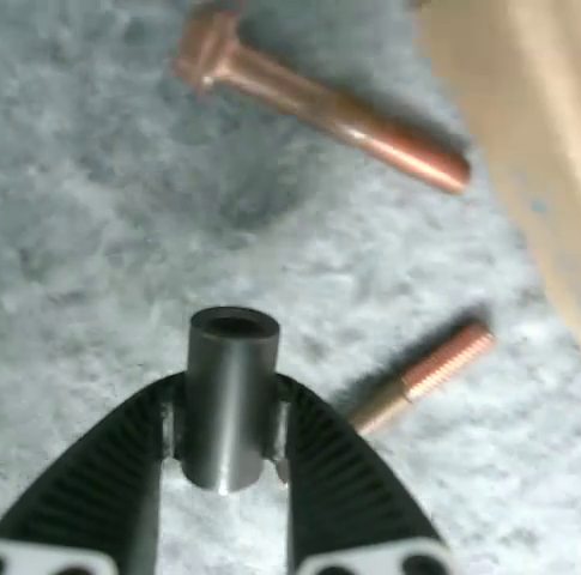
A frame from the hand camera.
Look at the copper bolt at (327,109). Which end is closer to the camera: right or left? the left end
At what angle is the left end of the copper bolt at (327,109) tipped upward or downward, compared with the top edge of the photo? upward by 27°
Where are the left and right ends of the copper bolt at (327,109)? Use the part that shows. (183,36) and (469,181)
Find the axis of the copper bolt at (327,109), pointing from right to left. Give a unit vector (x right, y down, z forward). [-0.88, -0.36, -0.30]
